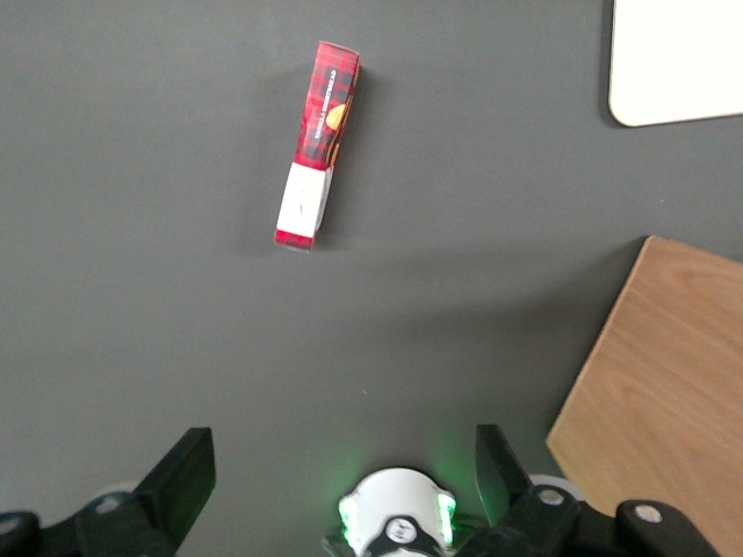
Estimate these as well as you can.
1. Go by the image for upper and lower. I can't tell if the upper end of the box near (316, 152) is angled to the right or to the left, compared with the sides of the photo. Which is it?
right
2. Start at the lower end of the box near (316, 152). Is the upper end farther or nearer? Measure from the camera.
nearer
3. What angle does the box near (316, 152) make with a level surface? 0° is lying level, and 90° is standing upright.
5°
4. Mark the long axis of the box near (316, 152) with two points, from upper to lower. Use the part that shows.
(342, 48) and (292, 247)
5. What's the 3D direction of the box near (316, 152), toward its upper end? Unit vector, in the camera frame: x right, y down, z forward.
(0.30, -0.87, -0.39)
